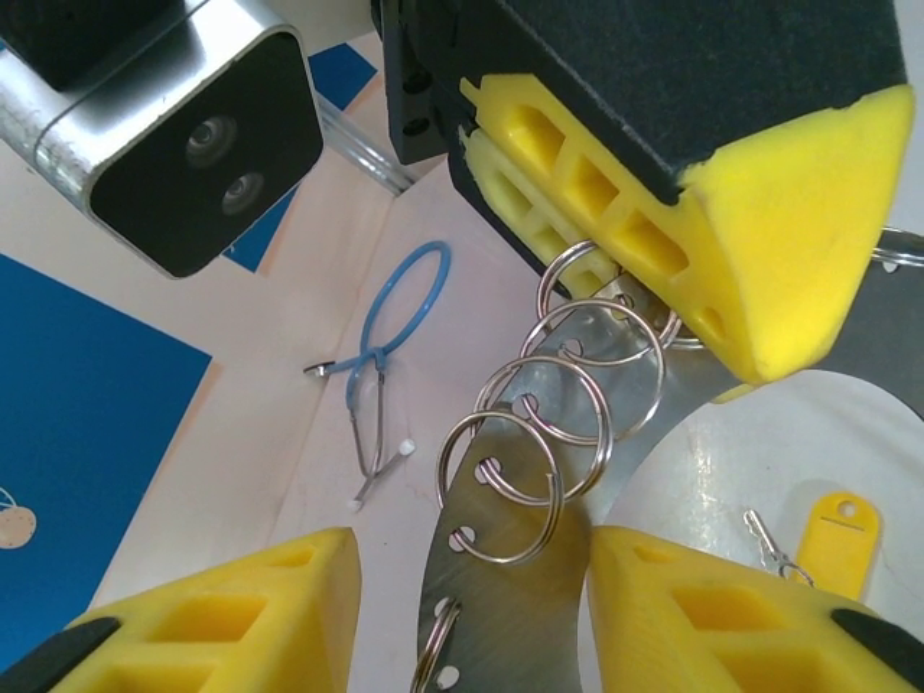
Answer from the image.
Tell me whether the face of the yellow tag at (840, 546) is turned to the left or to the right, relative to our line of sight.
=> Left.
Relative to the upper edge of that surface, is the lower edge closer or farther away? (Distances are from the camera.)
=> Closer.
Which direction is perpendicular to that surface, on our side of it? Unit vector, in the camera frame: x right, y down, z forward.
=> (-0.72, -0.51, -0.47)
